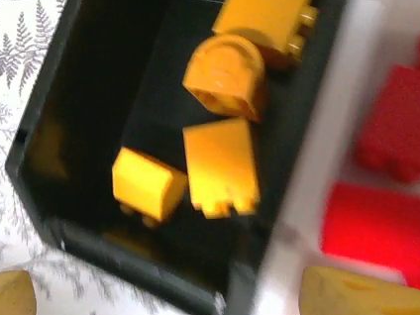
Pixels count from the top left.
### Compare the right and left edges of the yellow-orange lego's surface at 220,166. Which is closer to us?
Right

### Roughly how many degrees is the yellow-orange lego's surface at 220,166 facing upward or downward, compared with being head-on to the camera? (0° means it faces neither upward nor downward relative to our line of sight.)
Up by 6 degrees

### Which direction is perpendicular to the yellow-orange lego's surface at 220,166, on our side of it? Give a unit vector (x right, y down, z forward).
x=-0.21, y=-0.12, z=-0.97

